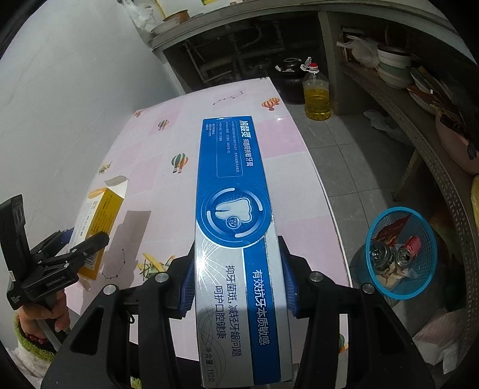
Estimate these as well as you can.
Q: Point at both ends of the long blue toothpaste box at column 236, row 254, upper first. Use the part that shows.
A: column 223, row 117 and column 252, row 386
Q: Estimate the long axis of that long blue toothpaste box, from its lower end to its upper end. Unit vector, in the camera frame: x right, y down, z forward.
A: x=-0.11, y=-0.83, z=0.55
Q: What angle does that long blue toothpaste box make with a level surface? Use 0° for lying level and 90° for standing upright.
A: 4°
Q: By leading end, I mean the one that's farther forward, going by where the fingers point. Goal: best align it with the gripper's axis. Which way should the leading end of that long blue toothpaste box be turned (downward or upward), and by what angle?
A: turn it down by 43°
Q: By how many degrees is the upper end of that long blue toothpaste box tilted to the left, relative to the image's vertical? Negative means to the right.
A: 6
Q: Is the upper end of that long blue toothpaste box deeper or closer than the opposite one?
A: deeper
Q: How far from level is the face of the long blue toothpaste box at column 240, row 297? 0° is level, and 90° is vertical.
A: 16°
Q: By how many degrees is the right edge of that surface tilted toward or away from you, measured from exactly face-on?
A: toward by 1°
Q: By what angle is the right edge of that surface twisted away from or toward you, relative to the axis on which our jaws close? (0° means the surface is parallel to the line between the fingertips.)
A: toward by 2°
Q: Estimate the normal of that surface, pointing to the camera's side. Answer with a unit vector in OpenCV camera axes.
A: x=-0.02, y=-0.59, z=-0.81
